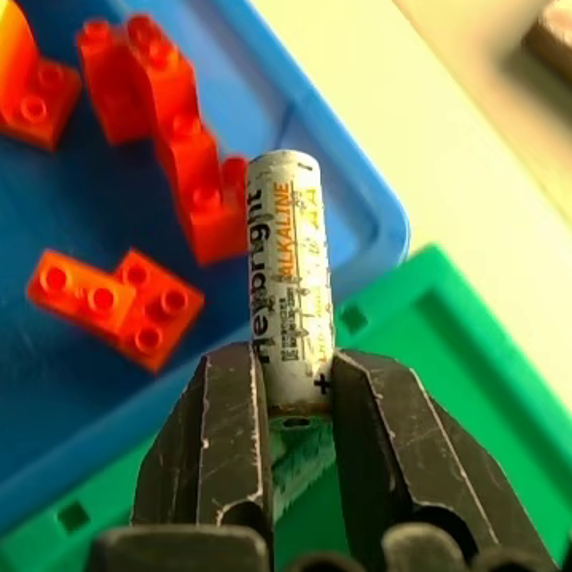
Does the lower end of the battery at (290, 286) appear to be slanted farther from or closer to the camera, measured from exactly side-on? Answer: closer
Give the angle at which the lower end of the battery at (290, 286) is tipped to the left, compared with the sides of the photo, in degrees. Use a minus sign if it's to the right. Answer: -5
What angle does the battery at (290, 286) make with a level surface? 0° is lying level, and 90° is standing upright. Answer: 8°
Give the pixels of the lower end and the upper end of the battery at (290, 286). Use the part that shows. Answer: (302, 416) and (276, 150)
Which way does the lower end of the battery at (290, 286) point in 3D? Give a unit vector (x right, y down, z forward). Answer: (0.09, 0.89, -0.45)
